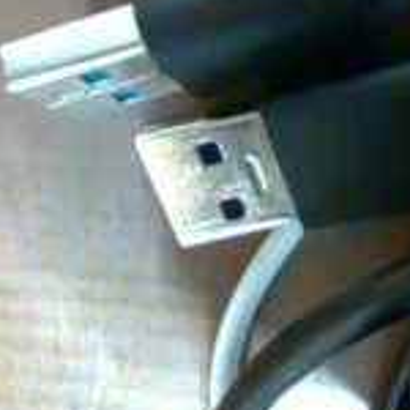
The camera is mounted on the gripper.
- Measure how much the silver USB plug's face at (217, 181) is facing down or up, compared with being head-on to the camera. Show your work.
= Normal (right, down, forward): [-0.25, 0.41, -0.88]
Result: Down by 23 degrees.
